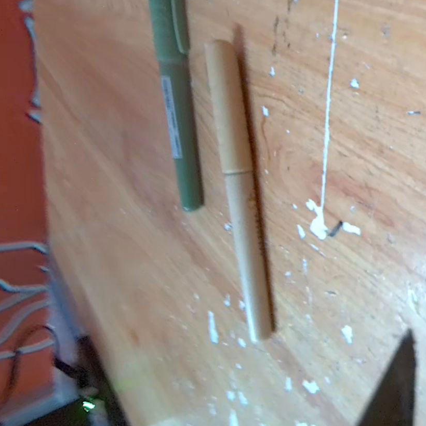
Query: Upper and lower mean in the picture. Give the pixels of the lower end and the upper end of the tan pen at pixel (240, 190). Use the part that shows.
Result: (261, 340) and (220, 40)
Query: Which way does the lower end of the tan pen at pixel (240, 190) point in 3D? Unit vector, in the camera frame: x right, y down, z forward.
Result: (0.16, 0.98, 0.14)
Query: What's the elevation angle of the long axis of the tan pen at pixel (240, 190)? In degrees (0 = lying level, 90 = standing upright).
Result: 1°.
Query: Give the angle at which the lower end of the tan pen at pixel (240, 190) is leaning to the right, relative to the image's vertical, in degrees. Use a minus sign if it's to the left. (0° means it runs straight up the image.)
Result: 8
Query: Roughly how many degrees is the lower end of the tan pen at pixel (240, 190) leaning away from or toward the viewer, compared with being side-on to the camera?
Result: 7° away.
